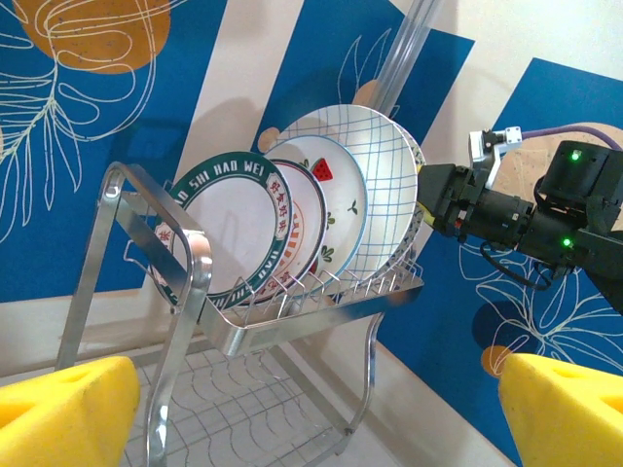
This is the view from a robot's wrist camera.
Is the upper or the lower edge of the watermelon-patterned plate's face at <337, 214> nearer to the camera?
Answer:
The lower edge.
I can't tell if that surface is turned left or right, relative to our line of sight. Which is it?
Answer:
Left.
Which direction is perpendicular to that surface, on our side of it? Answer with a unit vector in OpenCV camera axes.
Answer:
[-0.60, -0.18, -0.78]
